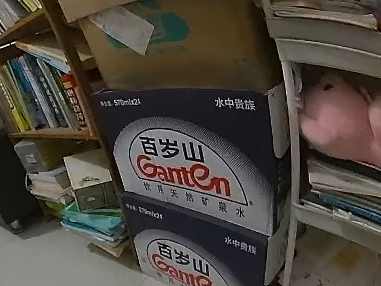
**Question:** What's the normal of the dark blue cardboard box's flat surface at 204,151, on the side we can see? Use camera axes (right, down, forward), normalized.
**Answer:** x=-0.54, y=0.37, z=-0.76

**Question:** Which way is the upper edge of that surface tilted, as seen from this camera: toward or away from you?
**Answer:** Toward

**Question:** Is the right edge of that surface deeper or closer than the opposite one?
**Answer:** Closer

